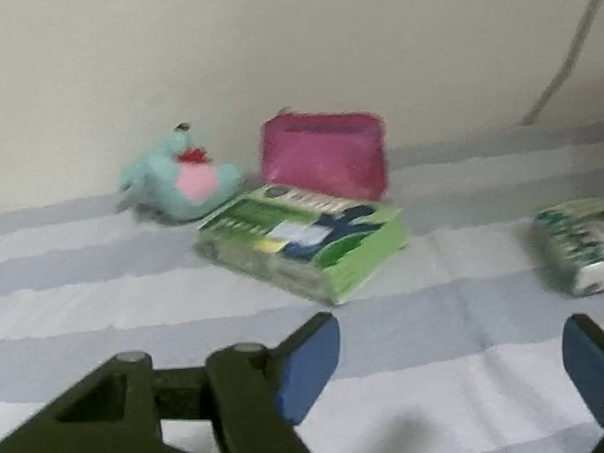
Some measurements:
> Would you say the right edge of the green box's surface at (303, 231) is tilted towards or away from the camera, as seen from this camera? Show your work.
Normal (right, down, forward): x=-0.21, y=-0.85, z=-0.48
Result: Towards
